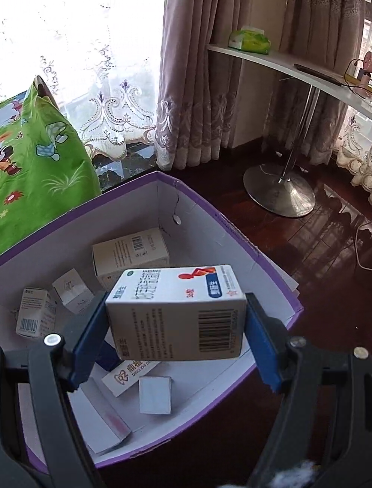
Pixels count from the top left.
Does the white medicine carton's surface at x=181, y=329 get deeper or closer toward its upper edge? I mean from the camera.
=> Closer.
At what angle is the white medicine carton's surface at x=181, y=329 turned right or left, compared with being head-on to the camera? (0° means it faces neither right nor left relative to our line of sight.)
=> 1° left.
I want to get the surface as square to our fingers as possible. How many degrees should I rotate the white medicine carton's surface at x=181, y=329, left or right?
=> Turn it 2° right.
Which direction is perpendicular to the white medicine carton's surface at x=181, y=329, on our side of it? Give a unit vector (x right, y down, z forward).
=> [0.01, 0.28, -0.96]
